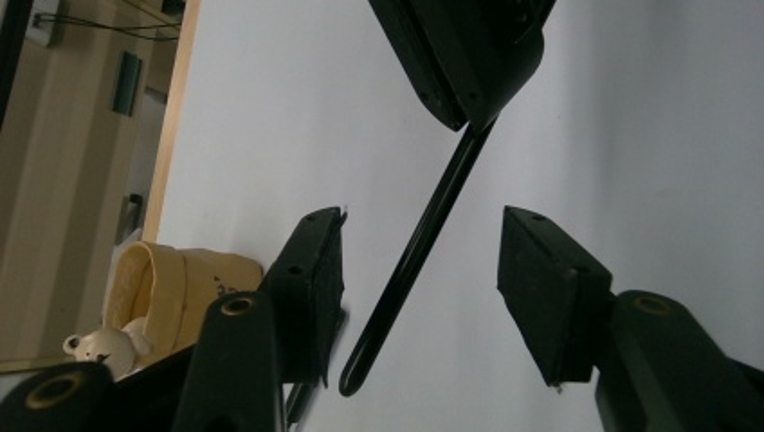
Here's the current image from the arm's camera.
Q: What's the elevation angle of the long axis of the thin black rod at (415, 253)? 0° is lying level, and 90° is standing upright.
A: 10°
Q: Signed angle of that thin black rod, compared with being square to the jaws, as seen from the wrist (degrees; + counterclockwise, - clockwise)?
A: -29
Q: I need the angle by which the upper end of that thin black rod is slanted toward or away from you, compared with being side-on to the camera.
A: 1° away from me
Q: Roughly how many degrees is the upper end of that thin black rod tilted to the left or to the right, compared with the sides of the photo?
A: 27° to the right
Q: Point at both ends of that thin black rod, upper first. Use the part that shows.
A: (484, 116) and (344, 395)
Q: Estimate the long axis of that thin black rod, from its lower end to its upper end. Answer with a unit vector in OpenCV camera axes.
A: (0.45, -0.89, 0.06)
